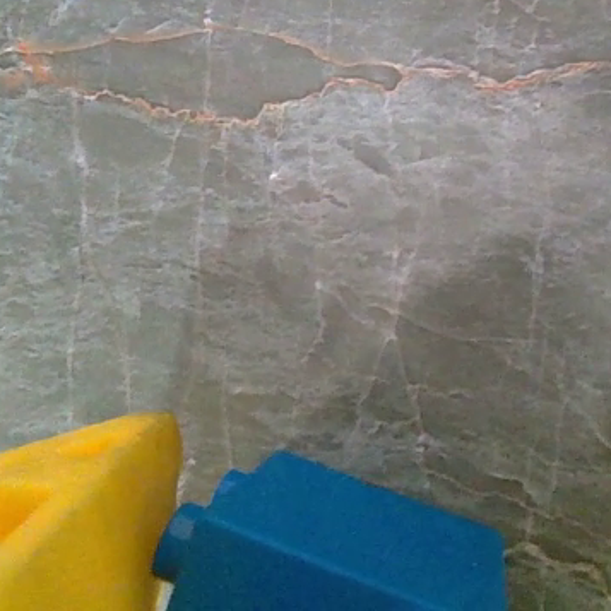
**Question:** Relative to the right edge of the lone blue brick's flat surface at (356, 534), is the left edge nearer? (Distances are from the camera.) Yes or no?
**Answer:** yes

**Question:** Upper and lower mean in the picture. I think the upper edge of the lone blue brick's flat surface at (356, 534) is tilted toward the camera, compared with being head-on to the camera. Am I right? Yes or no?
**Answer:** no

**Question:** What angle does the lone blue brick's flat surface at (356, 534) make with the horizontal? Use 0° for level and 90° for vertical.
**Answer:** 84°

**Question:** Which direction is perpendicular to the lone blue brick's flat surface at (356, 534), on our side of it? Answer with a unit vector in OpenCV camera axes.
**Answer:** [0.27, -0.94, -0.20]

